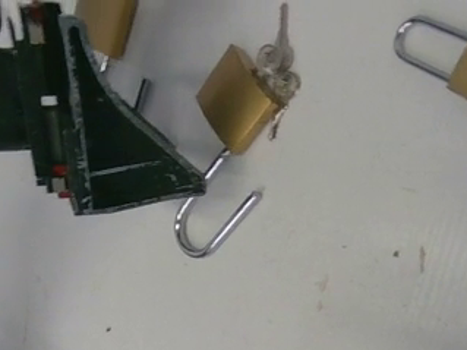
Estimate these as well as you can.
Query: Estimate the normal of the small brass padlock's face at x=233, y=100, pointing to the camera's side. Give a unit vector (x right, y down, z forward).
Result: x=-0.68, y=-0.15, z=-0.72
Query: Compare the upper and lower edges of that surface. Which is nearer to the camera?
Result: Lower.
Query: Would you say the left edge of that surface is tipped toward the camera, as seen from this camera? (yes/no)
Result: No.
